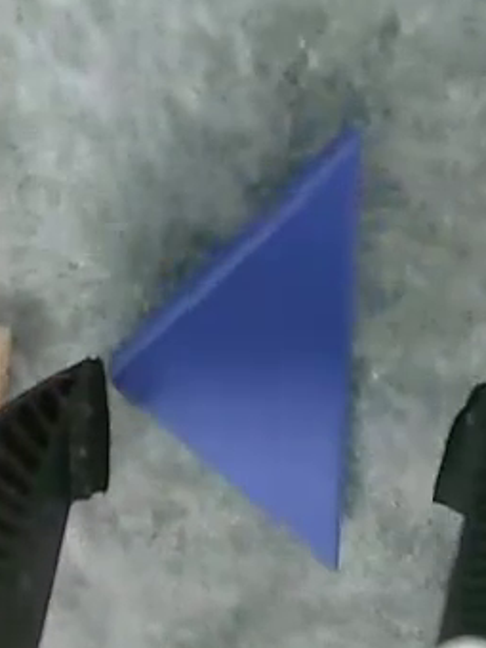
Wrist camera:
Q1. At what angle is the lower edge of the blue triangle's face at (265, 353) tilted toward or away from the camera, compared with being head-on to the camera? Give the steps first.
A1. Normal (right, down, forward): (0.06, 0.38, -0.92)
Result: 25° away

